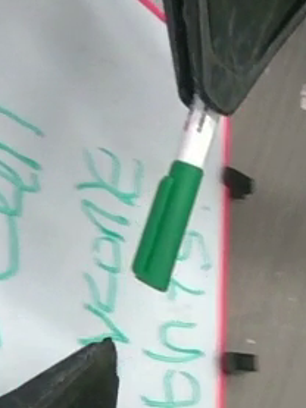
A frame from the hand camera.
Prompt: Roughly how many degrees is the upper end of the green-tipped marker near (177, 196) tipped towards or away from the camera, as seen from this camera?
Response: 7° away

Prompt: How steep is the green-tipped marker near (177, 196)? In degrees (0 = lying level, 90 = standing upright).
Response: 16°

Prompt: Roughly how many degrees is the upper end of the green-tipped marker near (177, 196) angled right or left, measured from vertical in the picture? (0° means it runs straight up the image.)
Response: 19° right

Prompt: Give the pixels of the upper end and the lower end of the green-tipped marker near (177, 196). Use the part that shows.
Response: (209, 104) and (146, 286)

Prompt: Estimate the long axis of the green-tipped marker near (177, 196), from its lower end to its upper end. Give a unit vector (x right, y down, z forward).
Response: (0.33, -0.94, 0.10)

